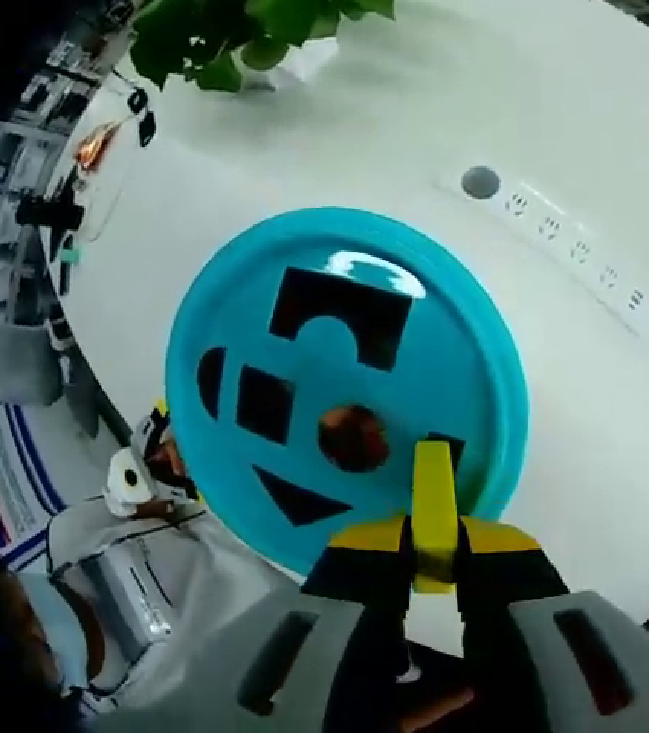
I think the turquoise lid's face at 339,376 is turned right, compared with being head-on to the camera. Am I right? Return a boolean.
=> false
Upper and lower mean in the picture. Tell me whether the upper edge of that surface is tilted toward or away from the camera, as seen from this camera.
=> toward
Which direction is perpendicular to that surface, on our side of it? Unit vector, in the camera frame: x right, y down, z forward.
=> [-0.38, 0.20, -0.90]
